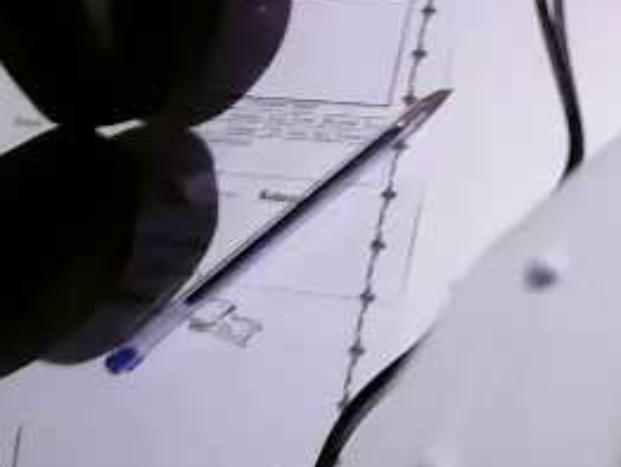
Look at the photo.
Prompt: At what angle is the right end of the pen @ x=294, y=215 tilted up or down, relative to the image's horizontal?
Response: 40° up

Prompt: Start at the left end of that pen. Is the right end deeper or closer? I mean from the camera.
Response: Closer

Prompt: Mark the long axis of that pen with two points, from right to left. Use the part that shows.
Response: x=447, y=89 and x=108, y=369

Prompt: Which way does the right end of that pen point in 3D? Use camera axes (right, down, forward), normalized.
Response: (0.66, -0.57, -0.49)

